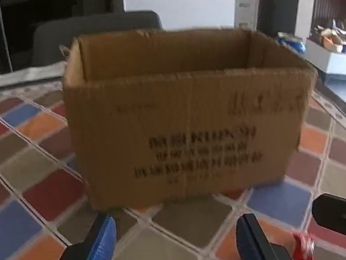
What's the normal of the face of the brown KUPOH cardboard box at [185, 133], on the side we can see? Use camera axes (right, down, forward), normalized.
(0.19, 0.57, -0.80)
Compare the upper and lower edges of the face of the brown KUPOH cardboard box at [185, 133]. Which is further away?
lower
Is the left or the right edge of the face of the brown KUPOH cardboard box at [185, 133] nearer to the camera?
left
